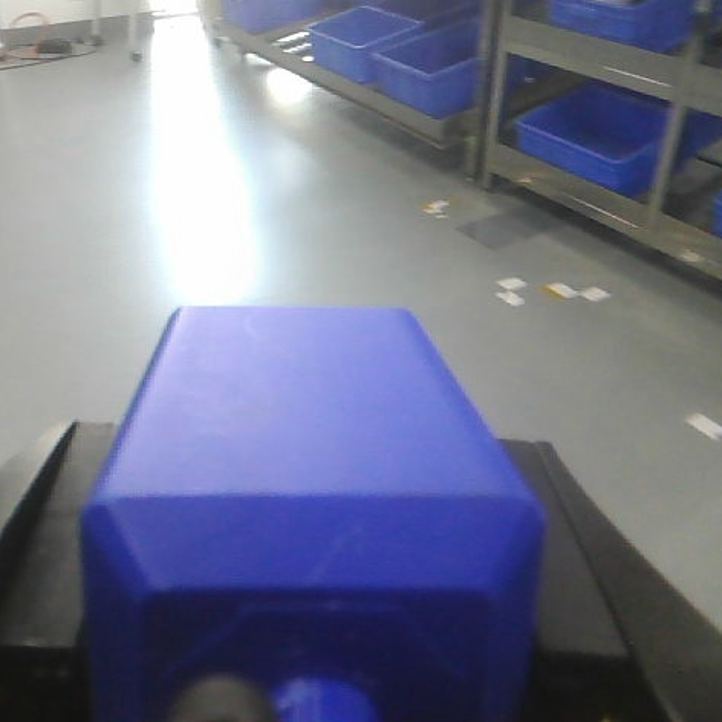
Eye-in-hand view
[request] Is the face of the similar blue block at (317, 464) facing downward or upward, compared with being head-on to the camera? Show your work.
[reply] Normal (right, down, forward): x=0.06, y=-0.89, z=-0.45
Result: Up.
